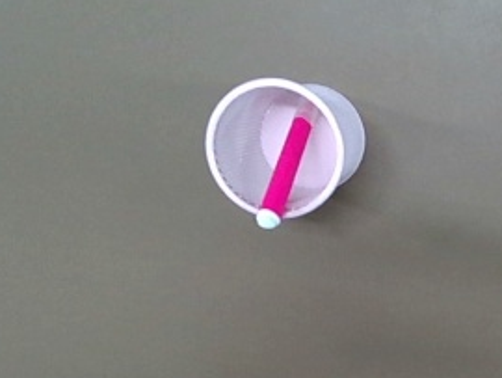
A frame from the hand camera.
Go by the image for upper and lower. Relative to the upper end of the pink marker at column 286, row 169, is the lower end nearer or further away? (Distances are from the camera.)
nearer
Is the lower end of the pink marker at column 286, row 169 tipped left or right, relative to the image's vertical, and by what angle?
19 degrees left
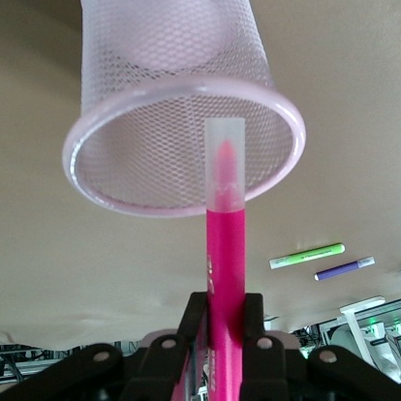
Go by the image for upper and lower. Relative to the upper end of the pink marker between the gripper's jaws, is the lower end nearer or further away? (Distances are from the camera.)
further away
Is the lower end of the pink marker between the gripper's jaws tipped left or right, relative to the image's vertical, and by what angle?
0 degrees
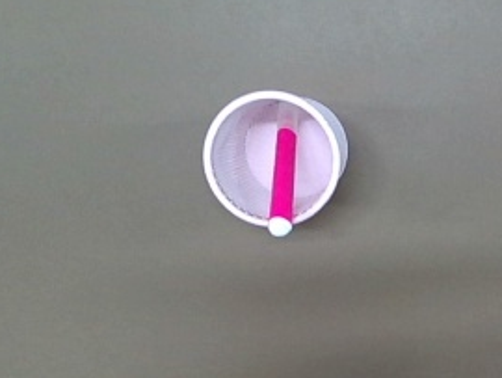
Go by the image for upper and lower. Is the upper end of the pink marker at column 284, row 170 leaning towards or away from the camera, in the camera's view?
away from the camera
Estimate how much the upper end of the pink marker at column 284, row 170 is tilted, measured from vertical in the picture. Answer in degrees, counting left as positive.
-3
